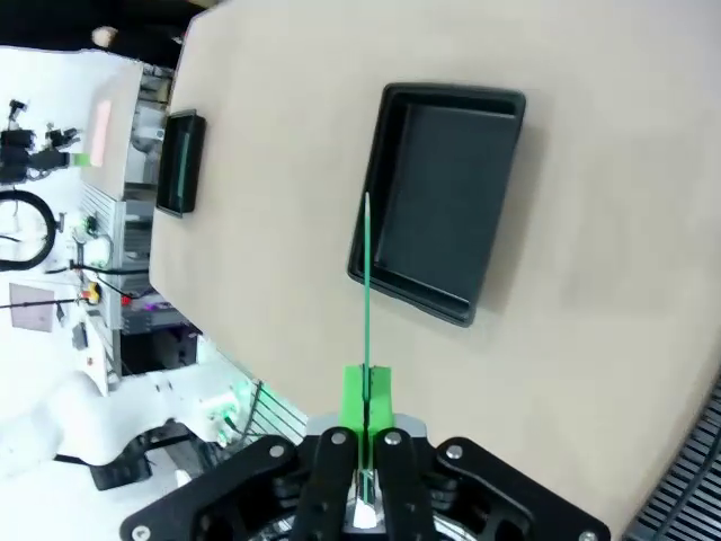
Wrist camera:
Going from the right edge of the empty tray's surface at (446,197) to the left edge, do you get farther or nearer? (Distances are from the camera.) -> Farther
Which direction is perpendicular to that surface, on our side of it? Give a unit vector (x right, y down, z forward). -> x=-0.65, y=0.03, z=-0.76
